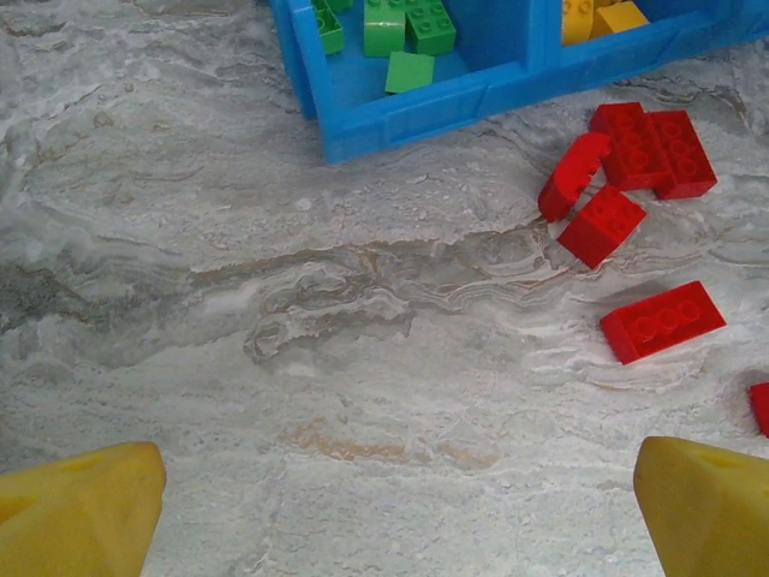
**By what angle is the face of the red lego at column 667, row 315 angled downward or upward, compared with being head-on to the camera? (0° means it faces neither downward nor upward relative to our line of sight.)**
upward by 18 degrees

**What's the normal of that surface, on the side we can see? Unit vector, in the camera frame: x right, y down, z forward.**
x=0.03, y=-0.32, z=-0.95

